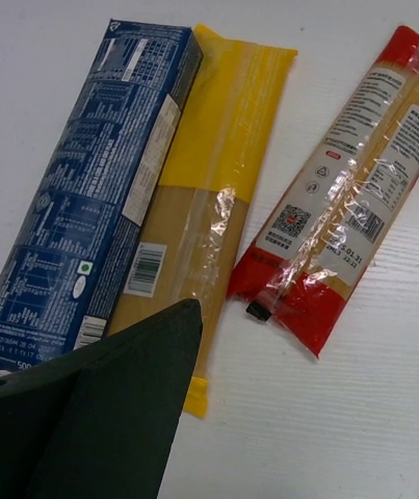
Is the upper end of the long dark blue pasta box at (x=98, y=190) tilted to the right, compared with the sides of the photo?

yes

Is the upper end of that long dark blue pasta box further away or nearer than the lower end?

further away

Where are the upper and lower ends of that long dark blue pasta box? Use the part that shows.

(x=163, y=12) and (x=32, y=374)

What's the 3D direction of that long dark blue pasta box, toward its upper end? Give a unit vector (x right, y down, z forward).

(0.24, -0.95, 0.22)

